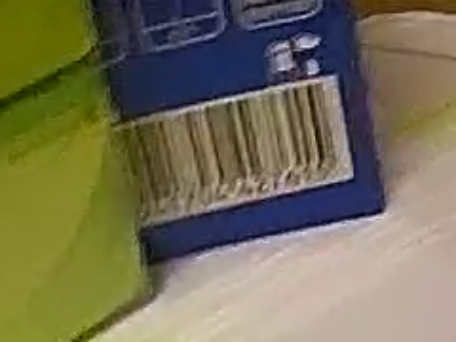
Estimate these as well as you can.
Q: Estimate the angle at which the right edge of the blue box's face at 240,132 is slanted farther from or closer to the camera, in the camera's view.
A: Farther from the camera by 7°
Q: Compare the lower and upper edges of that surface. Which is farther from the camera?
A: The lower edge
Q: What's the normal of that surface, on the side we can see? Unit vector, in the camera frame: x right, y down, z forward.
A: (0.12, 0.30, -0.95)
